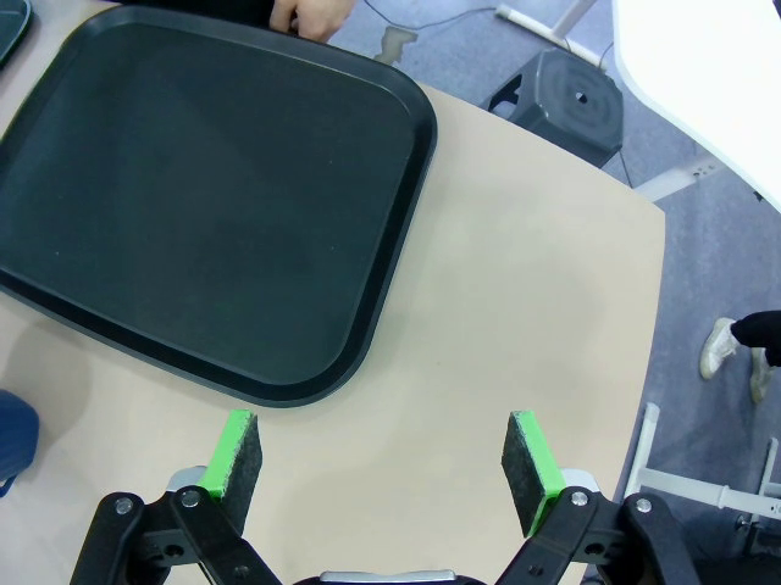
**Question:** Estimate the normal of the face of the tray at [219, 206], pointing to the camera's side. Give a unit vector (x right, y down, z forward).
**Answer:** (0.20, -0.14, -0.97)

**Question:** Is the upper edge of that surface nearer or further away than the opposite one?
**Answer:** further away

